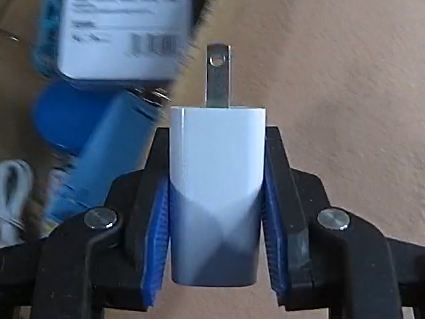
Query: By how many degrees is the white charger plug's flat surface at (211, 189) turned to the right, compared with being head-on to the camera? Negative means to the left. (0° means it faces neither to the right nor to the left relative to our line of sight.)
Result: -3
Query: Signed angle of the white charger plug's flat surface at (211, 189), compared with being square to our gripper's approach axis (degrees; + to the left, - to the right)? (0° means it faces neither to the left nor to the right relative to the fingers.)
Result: 2
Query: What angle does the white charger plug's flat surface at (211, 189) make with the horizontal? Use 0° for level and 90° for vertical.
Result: 18°
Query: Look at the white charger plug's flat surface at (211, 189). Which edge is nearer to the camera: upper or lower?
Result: Upper
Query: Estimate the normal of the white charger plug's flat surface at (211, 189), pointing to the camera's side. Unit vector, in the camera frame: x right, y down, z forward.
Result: [-0.04, 0.13, -0.99]
